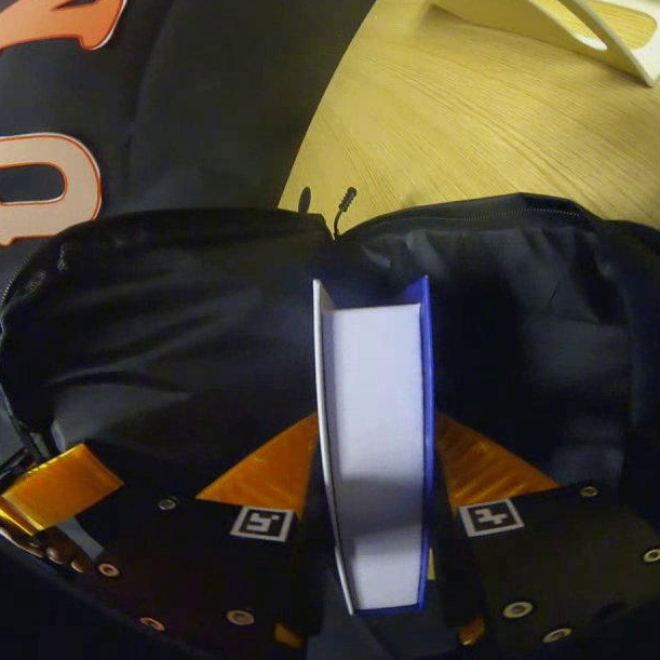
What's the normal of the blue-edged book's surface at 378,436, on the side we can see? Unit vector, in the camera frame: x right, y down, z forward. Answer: x=-0.16, y=-0.04, z=-0.99
